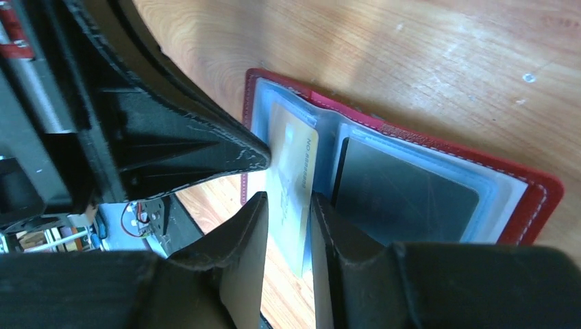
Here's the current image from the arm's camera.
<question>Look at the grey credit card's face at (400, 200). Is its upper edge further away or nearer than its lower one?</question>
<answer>nearer</answer>
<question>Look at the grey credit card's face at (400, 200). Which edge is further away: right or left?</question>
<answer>the left edge</answer>
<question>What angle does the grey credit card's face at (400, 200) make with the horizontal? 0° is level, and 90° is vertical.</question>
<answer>2°</answer>
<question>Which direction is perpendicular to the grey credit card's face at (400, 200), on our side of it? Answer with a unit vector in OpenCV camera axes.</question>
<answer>(-0.67, 0.27, -0.69)</answer>
